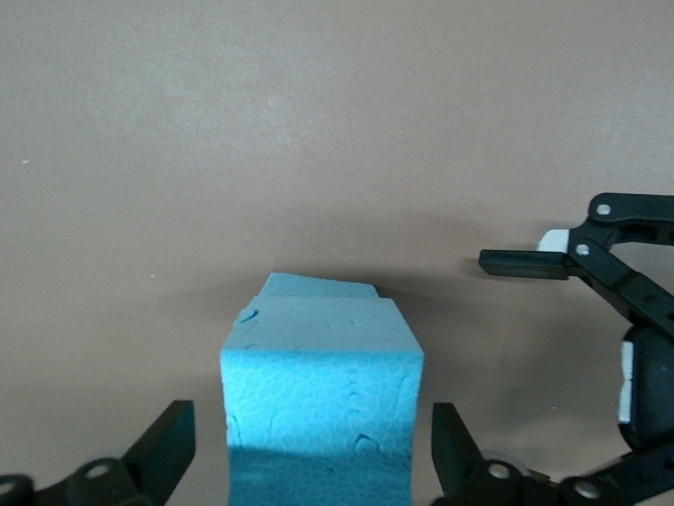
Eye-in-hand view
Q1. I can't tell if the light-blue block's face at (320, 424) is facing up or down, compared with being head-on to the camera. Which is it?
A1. down

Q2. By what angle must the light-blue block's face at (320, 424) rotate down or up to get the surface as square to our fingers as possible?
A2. turn it 4 degrees up

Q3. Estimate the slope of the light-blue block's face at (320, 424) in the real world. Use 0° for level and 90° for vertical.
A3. 2 degrees

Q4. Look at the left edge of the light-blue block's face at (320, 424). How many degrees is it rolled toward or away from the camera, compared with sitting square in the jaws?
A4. 2 degrees toward

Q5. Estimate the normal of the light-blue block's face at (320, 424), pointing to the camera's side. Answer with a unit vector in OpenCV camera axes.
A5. x=0.03, y=0.15, z=-0.99

